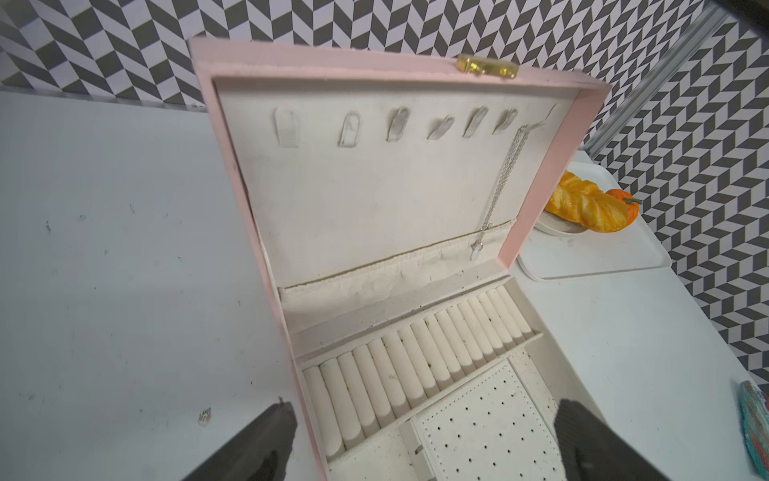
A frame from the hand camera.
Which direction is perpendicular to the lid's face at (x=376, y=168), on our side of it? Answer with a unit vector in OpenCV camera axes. (0.42, 0.67, -0.61)
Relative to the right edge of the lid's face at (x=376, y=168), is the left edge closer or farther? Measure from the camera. closer
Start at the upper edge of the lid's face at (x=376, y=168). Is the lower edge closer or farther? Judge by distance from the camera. farther
